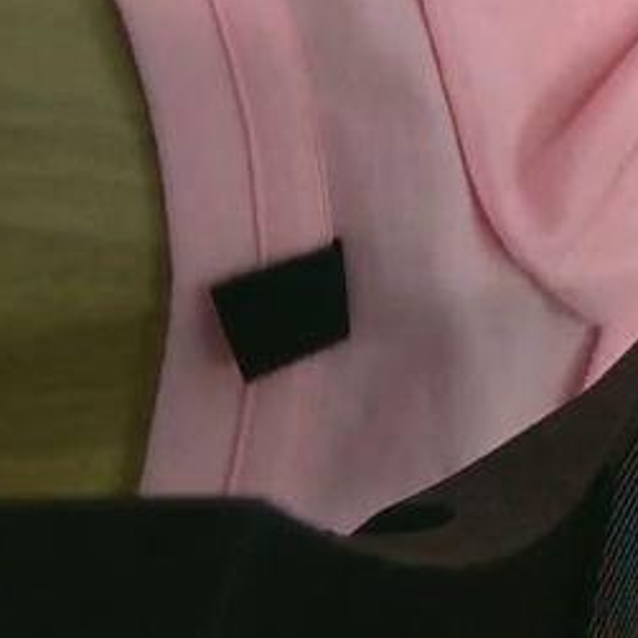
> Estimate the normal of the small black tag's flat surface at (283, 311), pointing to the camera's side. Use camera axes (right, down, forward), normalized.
x=0.34, y=0.15, z=-0.93
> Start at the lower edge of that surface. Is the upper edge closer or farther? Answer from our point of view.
closer
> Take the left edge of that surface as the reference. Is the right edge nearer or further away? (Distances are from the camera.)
further away
